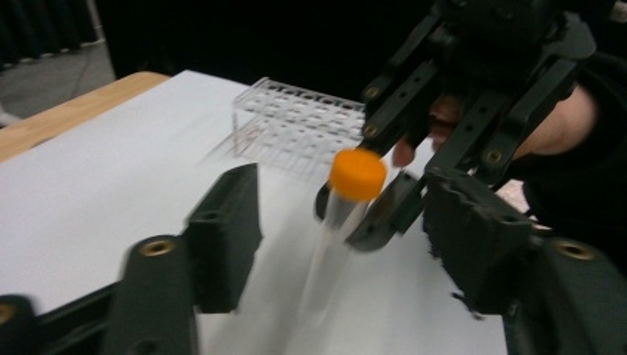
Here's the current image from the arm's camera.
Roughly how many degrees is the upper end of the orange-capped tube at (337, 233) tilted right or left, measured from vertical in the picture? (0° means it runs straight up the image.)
18 deg right

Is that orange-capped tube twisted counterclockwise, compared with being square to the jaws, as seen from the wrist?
no

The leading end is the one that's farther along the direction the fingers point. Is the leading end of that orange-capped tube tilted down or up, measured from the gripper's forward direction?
down

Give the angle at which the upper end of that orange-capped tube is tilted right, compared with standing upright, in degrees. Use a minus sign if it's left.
3

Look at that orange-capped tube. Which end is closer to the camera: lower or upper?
the upper end

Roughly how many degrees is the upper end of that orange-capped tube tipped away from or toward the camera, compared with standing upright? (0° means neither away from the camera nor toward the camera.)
2 deg away from the camera

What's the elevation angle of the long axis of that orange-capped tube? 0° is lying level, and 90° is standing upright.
86 deg

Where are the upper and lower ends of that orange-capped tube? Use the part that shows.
(364, 149) and (307, 323)

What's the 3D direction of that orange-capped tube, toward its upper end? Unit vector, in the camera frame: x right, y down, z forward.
(0.18, -0.79, -0.59)

